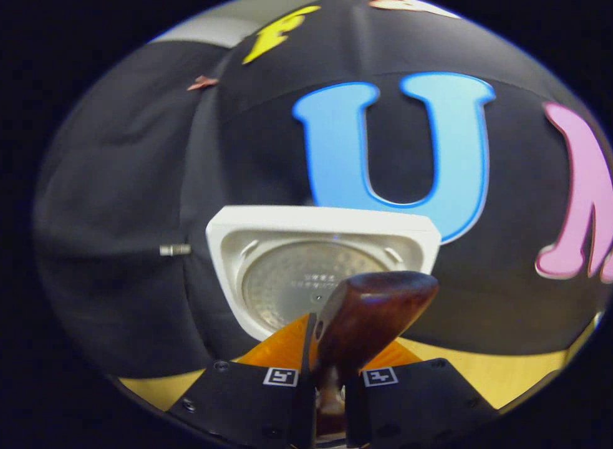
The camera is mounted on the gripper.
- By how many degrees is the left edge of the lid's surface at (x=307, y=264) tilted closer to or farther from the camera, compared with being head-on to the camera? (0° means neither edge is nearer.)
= 9 degrees farther
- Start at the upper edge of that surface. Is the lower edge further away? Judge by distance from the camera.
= yes
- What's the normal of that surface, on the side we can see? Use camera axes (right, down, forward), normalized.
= [-0.13, 0.34, -0.93]
